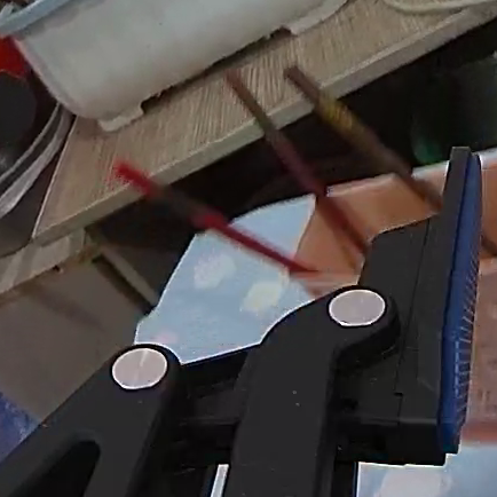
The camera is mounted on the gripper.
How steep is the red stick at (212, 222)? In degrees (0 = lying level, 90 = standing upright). 68°
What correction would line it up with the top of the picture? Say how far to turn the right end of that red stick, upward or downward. Turn it 29° upward
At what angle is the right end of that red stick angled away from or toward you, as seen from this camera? 26° away from me
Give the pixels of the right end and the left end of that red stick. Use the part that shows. (314, 275) and (114, 165)
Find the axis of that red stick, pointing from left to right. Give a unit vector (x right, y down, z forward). x=0.78, y=0.39, z=0.48
